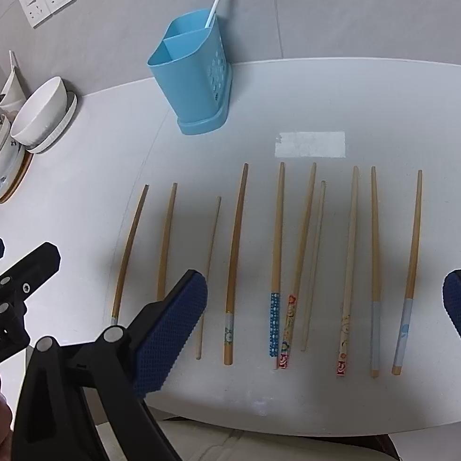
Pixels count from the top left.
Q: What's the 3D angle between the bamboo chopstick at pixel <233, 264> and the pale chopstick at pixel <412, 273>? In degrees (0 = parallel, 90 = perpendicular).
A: 14 degrees
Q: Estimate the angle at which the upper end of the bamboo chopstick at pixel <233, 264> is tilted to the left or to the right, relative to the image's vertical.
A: Right by 5 degrees
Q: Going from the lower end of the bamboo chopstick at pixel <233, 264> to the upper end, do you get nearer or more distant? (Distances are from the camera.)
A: More distant
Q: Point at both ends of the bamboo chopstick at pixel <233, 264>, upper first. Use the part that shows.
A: <246, 163> and <228, 364>
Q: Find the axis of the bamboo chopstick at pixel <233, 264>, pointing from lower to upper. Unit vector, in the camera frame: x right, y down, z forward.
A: (0.13, -0.92, 0.37)
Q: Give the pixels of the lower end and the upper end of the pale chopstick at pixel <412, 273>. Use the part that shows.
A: <395, 375> and <420, 170>
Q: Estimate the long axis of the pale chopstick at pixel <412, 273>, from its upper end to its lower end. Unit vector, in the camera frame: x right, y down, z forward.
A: (-0.34, 0.89, -0.29)
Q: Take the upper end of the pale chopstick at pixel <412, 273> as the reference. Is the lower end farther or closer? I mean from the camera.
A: Closer
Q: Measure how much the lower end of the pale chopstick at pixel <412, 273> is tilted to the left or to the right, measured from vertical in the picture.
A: Left by 7 degrees
